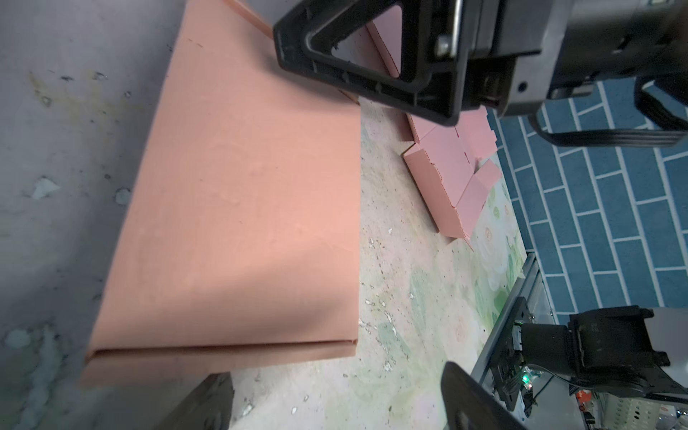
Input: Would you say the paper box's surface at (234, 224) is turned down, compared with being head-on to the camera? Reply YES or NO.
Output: NO
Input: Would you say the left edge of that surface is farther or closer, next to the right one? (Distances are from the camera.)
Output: Closer
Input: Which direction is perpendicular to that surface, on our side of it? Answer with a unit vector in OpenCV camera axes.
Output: x=0.65, y=-0.27, z=-0.71
